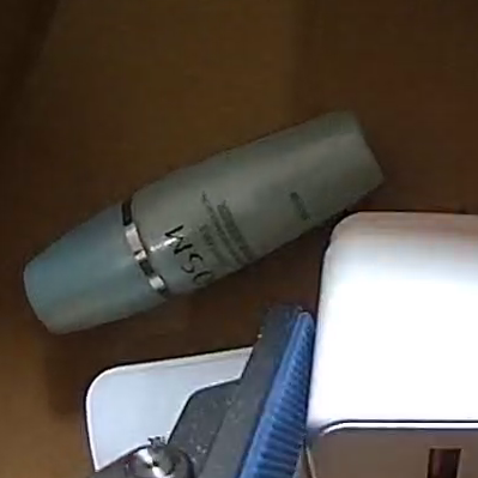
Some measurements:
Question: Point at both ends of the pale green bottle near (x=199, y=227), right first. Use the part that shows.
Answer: (x=370, y=146) and (x=30, y=308)

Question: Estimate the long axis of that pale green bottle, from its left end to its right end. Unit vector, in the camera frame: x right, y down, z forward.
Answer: (0.90, -0.43, -0.12)

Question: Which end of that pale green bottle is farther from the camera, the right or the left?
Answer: left

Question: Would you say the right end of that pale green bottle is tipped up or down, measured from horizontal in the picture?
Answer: up

